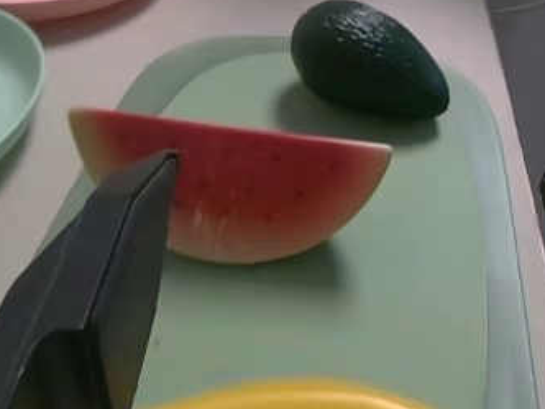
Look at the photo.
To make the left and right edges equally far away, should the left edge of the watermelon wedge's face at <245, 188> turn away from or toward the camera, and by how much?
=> turn it 9° toward the camera
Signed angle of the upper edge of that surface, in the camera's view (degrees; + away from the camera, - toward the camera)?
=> -28
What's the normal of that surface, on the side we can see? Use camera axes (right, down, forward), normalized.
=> x=-0.10, y=0.48, z=-0.87
